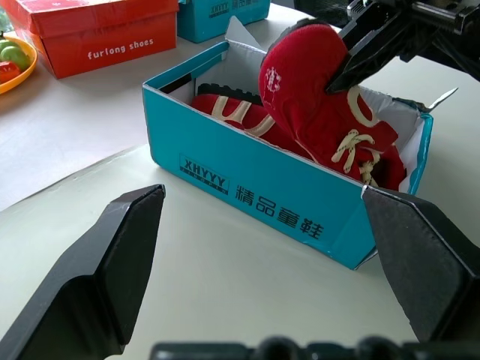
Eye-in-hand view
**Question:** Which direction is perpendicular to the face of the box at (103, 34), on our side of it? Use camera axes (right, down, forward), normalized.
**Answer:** x=0.64, y=0.68, z=-0.35

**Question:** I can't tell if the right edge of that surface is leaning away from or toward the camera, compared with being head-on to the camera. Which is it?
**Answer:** Away from the camera.

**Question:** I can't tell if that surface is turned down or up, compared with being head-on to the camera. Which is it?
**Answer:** Down.

